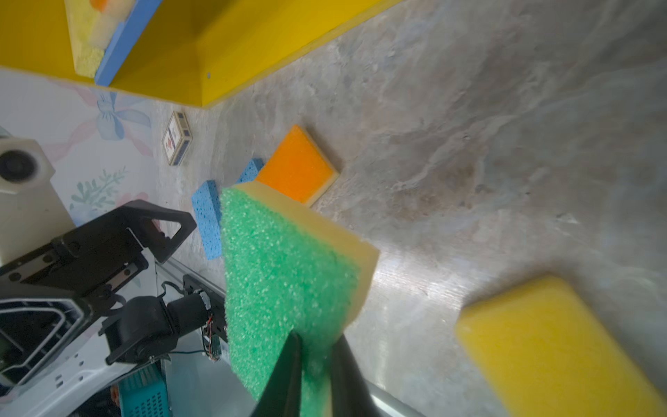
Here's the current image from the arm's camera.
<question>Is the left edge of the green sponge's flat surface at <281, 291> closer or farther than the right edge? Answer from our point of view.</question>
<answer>Farther</answer>
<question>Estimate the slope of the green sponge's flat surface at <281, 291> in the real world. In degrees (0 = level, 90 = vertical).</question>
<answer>2 degrees</answer>
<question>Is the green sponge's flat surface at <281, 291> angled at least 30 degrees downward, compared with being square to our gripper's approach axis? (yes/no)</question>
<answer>No</answer>
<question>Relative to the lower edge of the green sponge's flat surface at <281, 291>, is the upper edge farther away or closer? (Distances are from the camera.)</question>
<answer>Closer</answer>
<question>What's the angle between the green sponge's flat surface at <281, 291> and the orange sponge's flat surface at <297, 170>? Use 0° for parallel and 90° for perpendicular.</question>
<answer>12 degrees</answer>
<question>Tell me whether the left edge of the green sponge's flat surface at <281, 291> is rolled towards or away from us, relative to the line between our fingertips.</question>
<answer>Away</answer>
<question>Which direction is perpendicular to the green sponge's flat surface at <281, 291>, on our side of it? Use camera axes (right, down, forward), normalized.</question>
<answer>[-0.59, 0.15, -0.80]</answer>
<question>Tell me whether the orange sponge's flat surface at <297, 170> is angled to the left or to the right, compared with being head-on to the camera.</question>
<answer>Left</answer>
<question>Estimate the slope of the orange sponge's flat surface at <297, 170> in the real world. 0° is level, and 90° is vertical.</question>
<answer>10 degrees</answer>
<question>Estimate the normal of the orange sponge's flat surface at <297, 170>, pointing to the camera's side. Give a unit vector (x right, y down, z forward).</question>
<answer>[-0.45, 0.01, -0.89]</answer>
